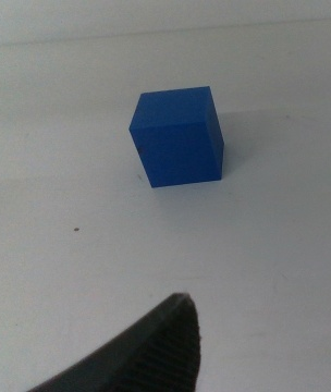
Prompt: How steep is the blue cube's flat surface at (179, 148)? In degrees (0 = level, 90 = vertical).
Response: 89°

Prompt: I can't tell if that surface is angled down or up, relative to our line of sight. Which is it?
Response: down

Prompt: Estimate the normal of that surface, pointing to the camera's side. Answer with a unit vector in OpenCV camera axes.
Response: x=-0.10, y=0.65, z=-0.75

